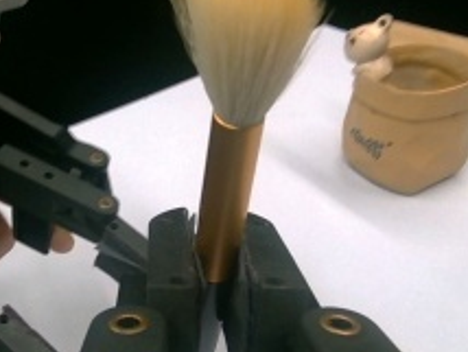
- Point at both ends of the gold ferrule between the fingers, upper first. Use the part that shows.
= column 238, row 119 and column 213, row 281
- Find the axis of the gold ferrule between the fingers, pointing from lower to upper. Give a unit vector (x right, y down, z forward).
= [0.14, -0.88, -0.45]
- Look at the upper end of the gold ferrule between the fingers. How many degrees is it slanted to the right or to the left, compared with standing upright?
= right by 15 deg
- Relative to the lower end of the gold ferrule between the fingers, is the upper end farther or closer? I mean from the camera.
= closer
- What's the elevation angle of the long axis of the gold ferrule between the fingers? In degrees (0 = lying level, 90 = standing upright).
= 74 deg
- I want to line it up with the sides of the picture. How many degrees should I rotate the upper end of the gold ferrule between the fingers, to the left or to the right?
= turn it left by 9 deg
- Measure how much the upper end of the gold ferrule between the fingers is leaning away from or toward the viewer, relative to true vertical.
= away by 7 deg
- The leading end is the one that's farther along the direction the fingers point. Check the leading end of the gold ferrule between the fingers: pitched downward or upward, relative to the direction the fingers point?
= down
